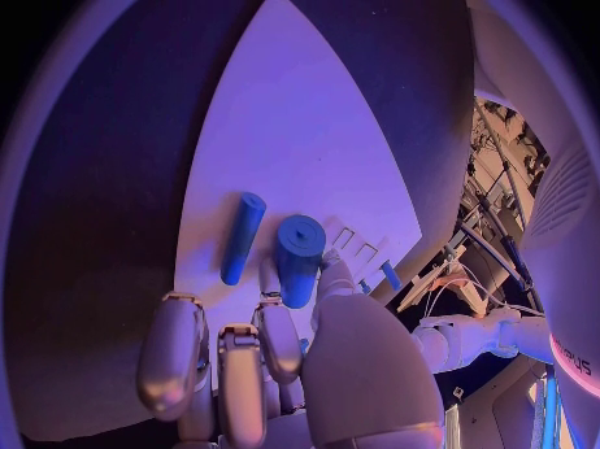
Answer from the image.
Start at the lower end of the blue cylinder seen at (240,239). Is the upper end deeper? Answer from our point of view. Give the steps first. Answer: Ends: upper (256,195); lower (226,284)
Axis, lower to upper (right, down, forward): x=0.52, y=-0.78, z=-0.35
Result: nope
